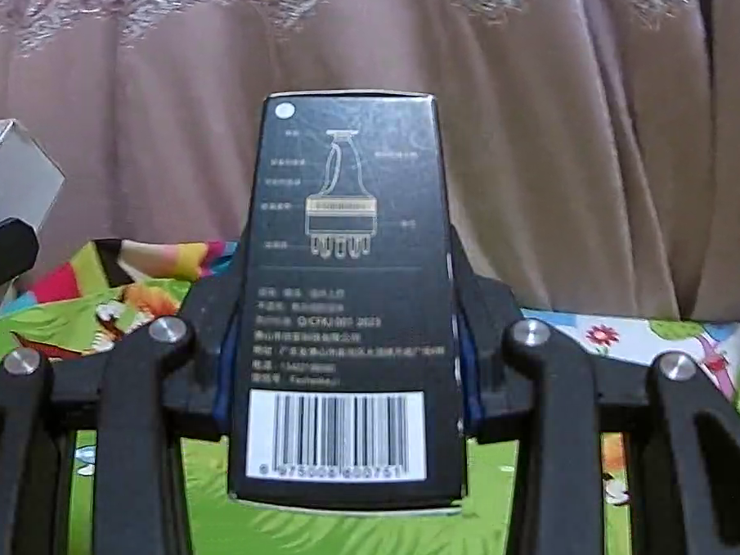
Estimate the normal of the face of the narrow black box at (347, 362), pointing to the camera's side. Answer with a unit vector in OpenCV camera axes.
[0.03, -0.37, -0.93]
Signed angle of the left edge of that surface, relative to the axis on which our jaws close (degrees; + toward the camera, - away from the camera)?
0
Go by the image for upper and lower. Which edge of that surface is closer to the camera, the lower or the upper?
Lower
